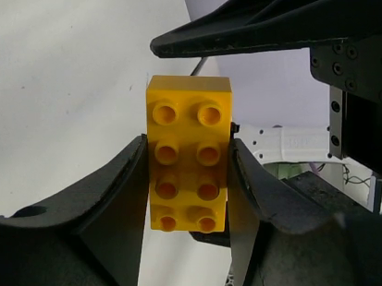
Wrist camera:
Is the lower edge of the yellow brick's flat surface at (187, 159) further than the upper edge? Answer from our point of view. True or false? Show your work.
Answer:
Normal (right, down, forward): (-0.02, 0.45, -0.89)
Result: true
